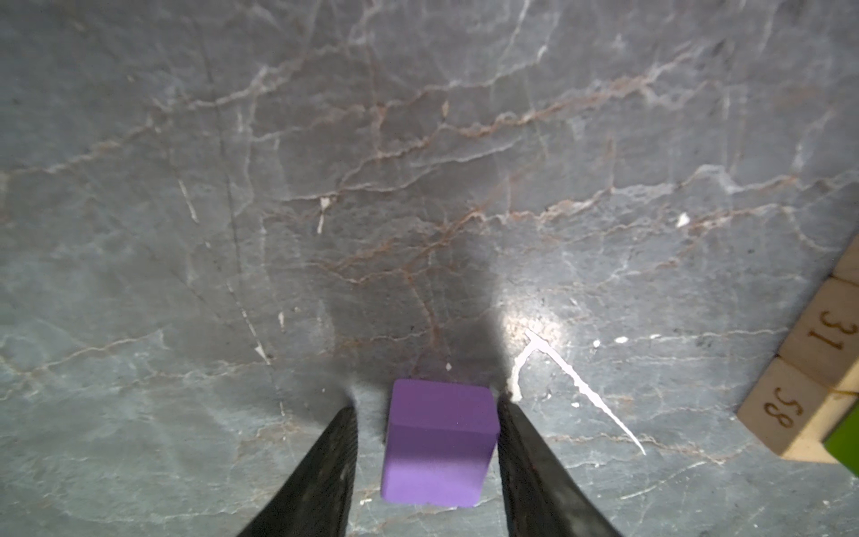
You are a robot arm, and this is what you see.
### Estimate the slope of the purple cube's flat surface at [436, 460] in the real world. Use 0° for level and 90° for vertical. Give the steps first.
Normal (right, down, forward): (0.03, 0.39, -0.92)
Up: (0.03, 0.43, -0.90)
Result: 3 degrees

